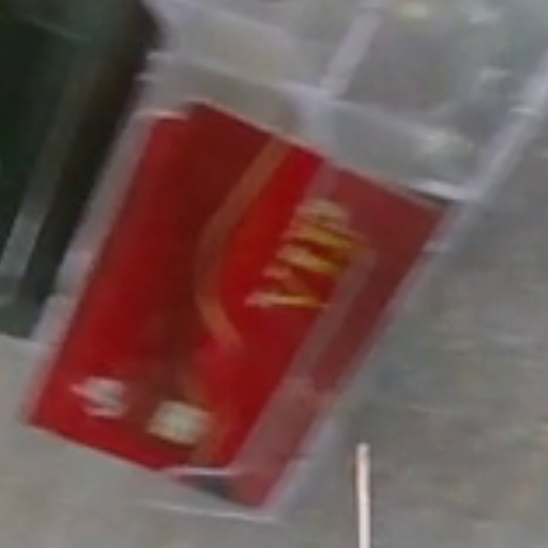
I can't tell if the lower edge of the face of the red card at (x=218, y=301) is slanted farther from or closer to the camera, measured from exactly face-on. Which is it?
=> farther
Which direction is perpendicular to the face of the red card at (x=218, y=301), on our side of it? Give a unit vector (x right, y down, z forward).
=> x=-0.06, y=0.56, z=-0.82
